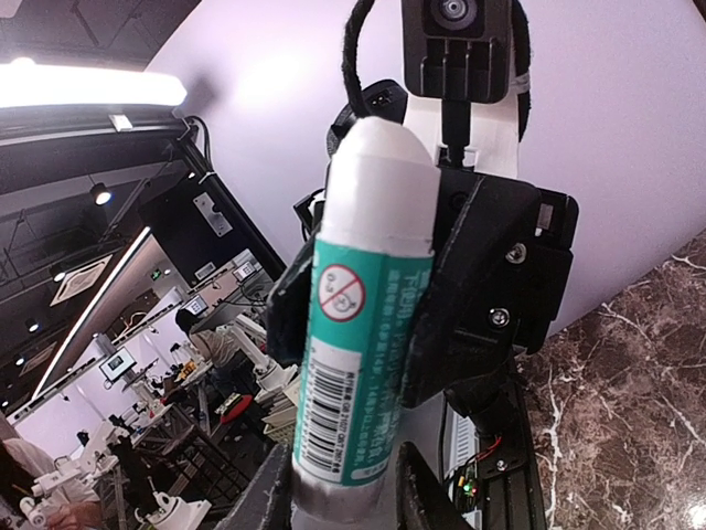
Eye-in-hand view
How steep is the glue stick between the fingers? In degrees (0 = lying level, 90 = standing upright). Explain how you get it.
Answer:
Ends: lower <330, 521>; upper <391, 119>
Axis, upper to lower (right, down, forward): (-0.13, 0.98, 0.16)
Up: (-0.60, -0.79, -0.13)
Result: 46 degrees
